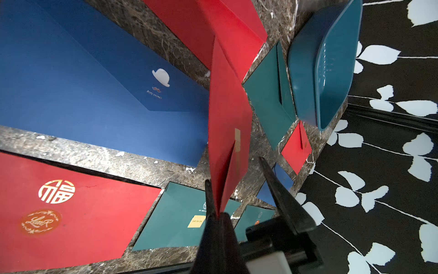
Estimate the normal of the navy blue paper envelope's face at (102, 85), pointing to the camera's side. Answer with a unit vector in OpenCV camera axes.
x=0.61, y=0.37, z=-0.70
